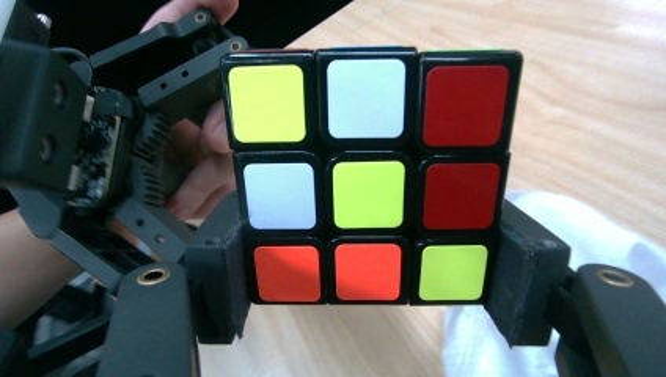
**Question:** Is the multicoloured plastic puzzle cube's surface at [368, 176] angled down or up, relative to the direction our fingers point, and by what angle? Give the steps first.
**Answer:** Normal (right, down, forward): x=-0.04, y=0.33, z=-0.94
Fingers: x=-0.01, y=-0.31, z=0.95
Result: 2° down.

